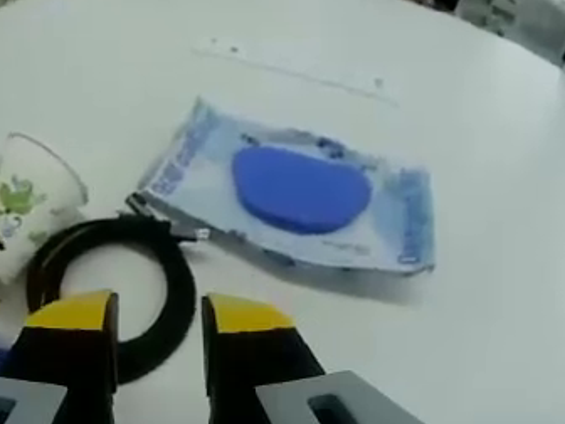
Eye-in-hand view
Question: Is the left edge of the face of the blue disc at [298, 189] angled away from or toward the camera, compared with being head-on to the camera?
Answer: toward the camera

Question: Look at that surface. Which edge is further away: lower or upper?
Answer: the upper edge

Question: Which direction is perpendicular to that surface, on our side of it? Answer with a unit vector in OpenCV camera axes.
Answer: [0.13, -0.65, -0.75]

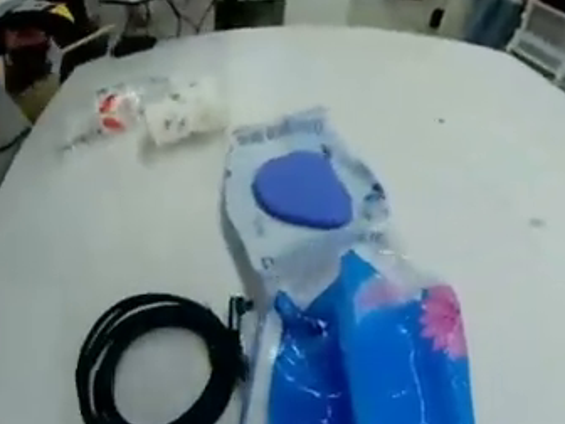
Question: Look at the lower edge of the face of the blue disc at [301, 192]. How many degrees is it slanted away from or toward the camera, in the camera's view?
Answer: toward the camera by 55 deg

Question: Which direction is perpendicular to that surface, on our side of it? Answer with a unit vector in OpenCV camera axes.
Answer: [-0.02, -0.78, -0.62]

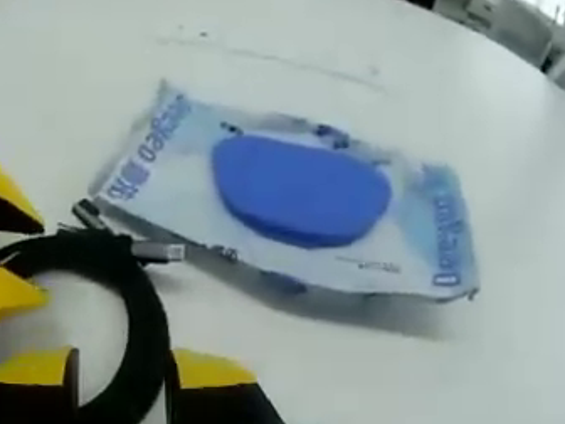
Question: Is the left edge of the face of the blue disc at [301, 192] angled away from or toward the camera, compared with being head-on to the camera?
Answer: toward the camera

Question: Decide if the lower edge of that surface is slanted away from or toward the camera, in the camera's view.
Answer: toward the camera

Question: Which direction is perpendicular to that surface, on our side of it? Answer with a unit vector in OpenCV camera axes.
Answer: [0.15, -0.68, -0.71]

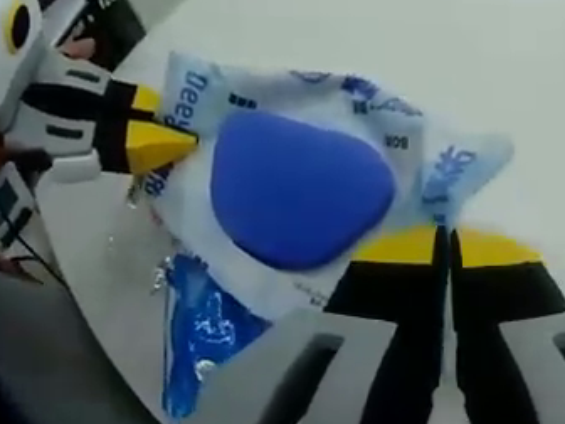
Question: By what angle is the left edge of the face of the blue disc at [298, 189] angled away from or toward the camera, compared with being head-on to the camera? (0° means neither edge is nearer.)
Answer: away from the camera by 31 deg

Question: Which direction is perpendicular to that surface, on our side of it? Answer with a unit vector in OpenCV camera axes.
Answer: [-0.53, -0.24, -0.81]

